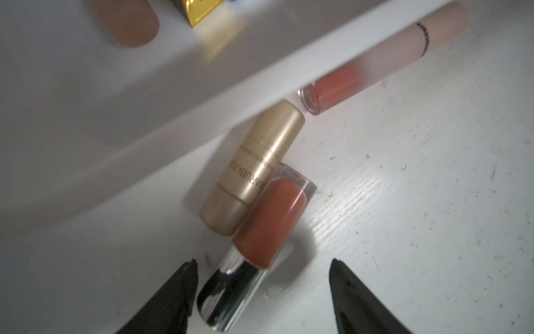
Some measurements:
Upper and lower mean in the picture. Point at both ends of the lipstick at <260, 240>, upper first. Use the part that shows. <299, 173> and <209, 326>
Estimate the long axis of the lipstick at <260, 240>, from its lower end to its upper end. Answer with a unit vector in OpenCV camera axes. x=0.54, y=-0.84, z=0.07
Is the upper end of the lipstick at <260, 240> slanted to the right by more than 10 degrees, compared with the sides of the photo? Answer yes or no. yes
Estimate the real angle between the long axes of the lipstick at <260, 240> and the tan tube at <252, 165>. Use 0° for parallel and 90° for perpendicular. 3 degrees
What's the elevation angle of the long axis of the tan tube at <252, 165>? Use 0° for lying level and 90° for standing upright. 0 degrees
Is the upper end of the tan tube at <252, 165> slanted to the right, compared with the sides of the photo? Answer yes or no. yes
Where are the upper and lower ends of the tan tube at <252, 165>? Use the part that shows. <291, 103> and <212, 229>
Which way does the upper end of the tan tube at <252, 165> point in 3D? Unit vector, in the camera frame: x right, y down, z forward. x=0.55, y=-0.83, z=0.02
